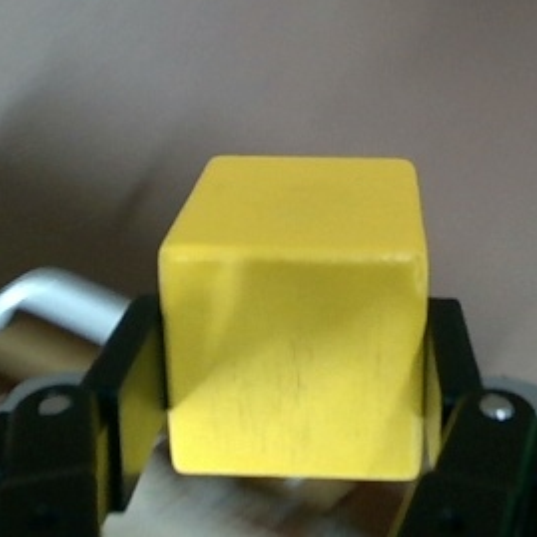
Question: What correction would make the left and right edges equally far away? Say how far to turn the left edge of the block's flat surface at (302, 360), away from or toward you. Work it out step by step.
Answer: Normal (right, down, forward): x=-0.17, y=0.44, z=-0.88
Result: turn it toward me by 9 deg

